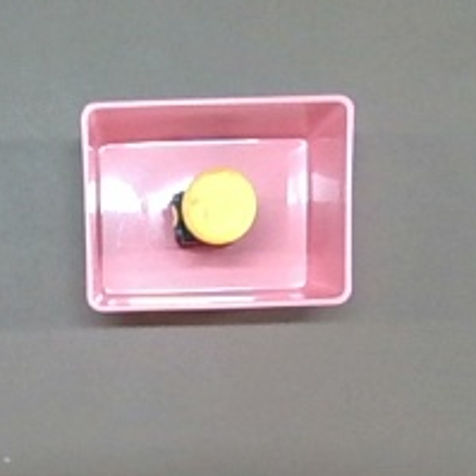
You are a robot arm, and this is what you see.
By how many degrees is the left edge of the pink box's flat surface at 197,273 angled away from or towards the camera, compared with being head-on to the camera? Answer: Towards by 7°.
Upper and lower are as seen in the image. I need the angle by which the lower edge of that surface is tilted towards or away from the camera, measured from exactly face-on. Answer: Towards by 1°.
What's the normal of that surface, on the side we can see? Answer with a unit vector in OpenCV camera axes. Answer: [0.15, -0.06, -0.99]
